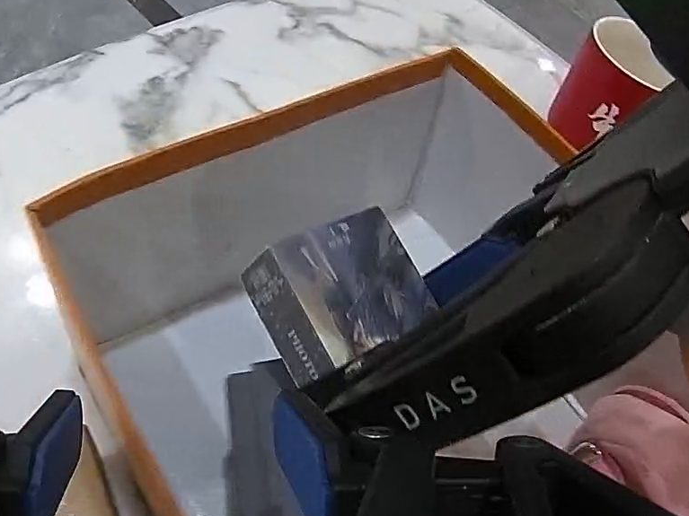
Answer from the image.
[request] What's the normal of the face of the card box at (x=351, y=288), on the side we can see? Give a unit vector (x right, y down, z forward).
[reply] [0.41, -0.49, -0.77]
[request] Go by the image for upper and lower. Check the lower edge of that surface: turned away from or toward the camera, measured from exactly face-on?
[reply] toward the camera
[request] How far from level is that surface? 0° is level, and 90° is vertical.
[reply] 15 degrees
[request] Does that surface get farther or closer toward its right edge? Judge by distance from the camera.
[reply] farther
